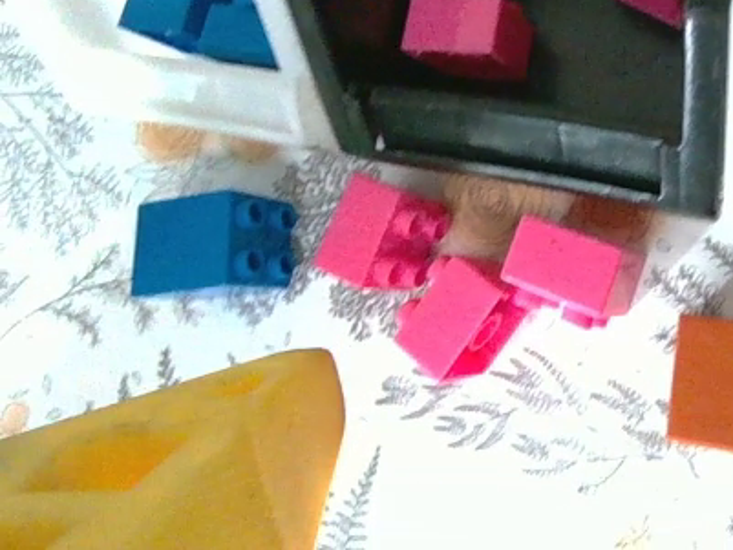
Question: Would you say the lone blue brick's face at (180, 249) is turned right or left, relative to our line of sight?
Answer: left

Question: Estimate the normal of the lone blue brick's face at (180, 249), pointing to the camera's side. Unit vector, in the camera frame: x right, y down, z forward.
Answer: x=-0.54, y=-0.07, z=-0.84

